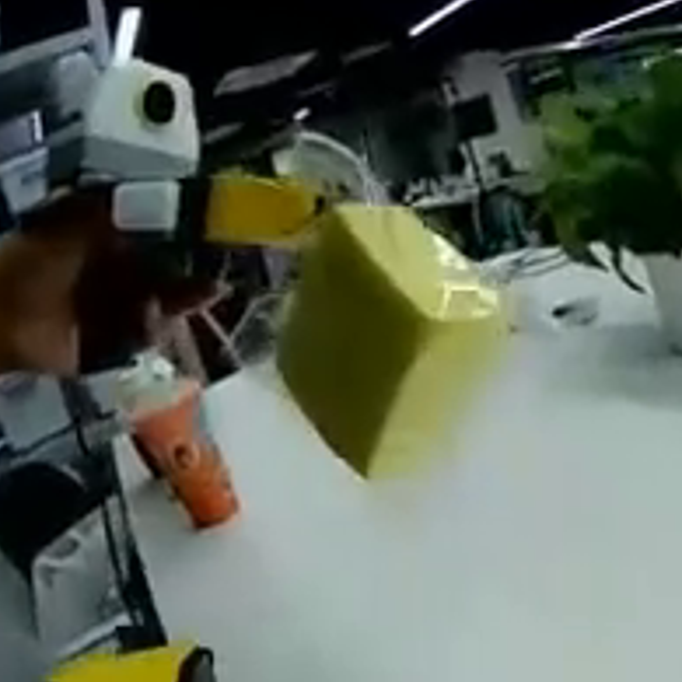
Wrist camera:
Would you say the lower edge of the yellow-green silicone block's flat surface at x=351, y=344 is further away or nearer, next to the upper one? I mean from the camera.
further away

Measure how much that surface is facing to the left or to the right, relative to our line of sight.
48° left

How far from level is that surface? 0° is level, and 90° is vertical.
78°

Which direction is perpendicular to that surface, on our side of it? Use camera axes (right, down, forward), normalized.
[-0.74, 0.18, -0.64]

